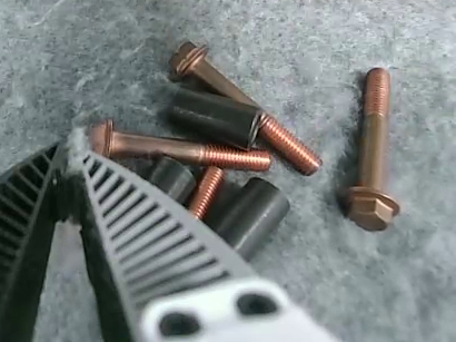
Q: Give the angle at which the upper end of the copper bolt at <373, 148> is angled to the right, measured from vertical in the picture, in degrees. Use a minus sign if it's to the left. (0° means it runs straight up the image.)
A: 4
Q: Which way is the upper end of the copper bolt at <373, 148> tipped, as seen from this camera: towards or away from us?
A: Away
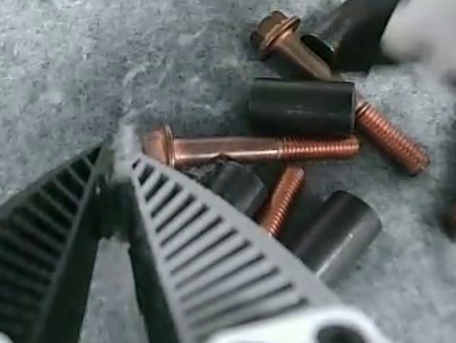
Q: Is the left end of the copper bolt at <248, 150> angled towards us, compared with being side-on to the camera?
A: Yes
